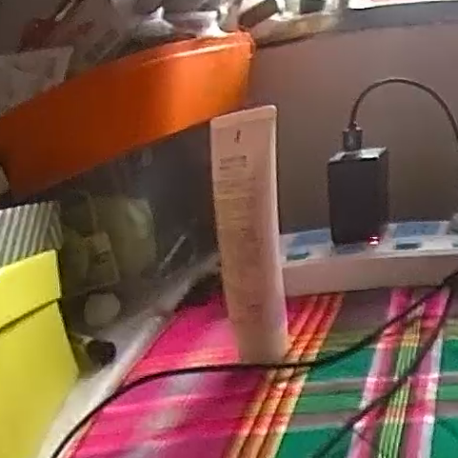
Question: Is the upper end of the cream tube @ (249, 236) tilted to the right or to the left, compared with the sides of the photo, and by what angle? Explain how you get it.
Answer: Ends: upper (246, 109); lower (264, 363)
Result: 4° to the left.

